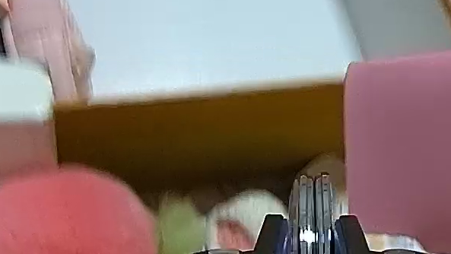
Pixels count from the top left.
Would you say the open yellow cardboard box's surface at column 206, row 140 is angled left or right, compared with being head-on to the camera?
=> Right
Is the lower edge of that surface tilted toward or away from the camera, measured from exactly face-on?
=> Away
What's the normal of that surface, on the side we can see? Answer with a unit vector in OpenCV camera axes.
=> (0.23, 0.85, -0.47)
